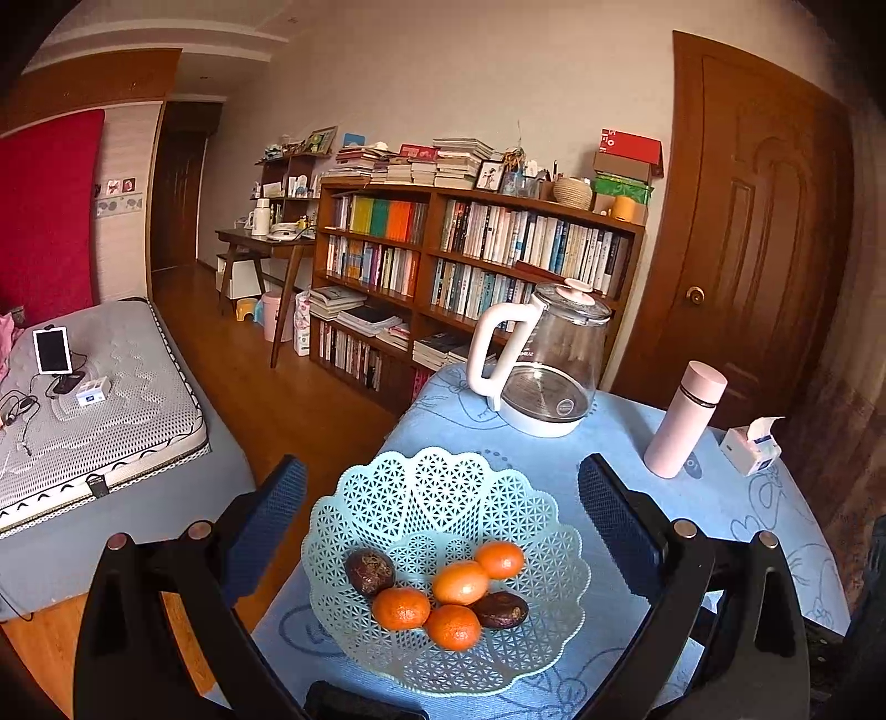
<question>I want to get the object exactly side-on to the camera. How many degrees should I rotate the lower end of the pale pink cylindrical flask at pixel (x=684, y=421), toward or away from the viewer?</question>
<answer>turn it toward the viewer by 23°</answer>
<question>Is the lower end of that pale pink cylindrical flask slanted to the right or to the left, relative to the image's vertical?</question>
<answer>to the left</answer>
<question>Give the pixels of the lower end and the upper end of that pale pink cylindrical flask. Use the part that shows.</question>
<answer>(x=655, y=474) and (x=709, y=365)</answer>
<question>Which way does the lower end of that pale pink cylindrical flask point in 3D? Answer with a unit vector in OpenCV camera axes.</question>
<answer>x=-0.13, y=0.89, z=0.43</answer>
